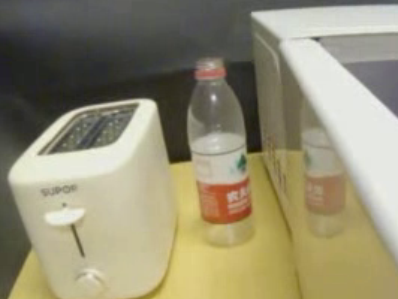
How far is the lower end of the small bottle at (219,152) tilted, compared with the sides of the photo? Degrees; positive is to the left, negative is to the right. -6
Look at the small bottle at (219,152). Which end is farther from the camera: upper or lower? Lower
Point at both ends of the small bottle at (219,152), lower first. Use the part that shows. (231,245) and (210,58)
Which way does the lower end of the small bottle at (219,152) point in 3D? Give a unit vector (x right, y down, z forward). x=0.11, y=0.98, z=0.17
